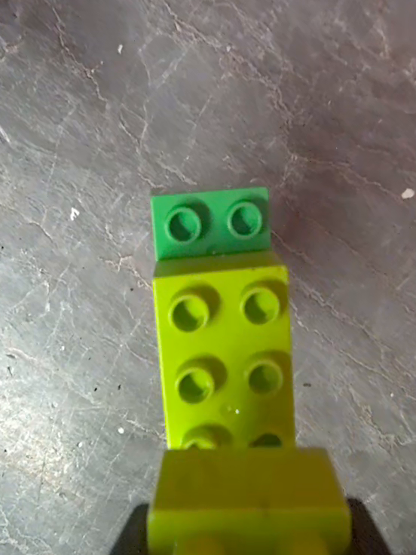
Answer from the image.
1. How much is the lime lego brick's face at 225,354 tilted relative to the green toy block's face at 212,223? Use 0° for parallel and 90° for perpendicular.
10 degrees
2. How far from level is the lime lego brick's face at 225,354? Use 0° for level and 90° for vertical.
4 degrees
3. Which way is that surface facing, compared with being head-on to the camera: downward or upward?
downward
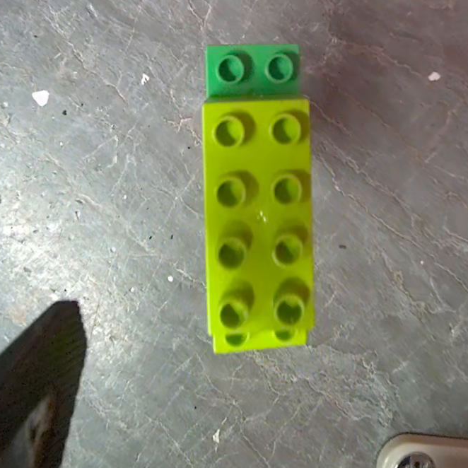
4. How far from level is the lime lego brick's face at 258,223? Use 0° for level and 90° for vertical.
3 degrees
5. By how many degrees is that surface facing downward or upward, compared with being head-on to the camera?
18 degrees downward
